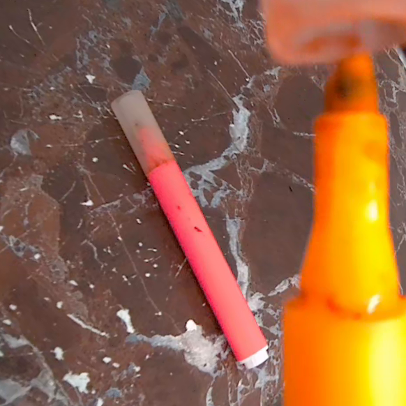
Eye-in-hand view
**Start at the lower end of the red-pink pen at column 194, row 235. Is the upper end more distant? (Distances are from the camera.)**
yes

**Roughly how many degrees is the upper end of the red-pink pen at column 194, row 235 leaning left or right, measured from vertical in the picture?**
left by 26 degrees

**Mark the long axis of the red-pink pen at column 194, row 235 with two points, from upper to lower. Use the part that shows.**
column 124, row 93 and column 258, row 365

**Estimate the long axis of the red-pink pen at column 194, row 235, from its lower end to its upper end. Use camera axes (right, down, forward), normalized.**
(-0.44, -0.88, 0.18)

